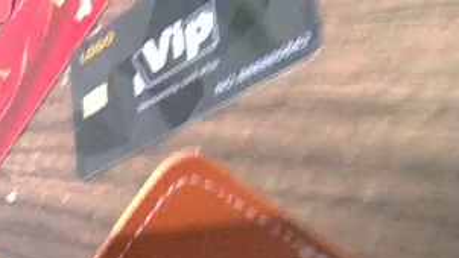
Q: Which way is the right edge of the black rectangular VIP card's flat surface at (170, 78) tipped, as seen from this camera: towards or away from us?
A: towards us
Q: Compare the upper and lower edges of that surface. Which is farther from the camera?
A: the upper edge
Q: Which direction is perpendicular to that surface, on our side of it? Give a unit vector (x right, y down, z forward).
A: (-0.50, -0.39, -0.77)
